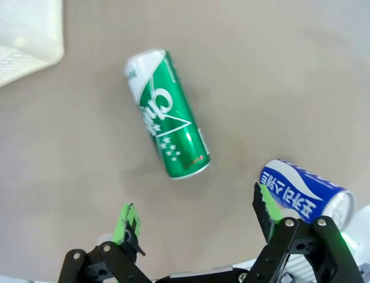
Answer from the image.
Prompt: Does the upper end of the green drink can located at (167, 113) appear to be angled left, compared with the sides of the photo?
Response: yep

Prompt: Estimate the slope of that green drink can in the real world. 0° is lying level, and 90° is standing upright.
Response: 1 degree

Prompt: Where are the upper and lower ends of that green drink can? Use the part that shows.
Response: (142, 52) and (193, 174)

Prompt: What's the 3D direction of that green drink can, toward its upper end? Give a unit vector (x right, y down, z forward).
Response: [-0.38, -0.91, -0.16]

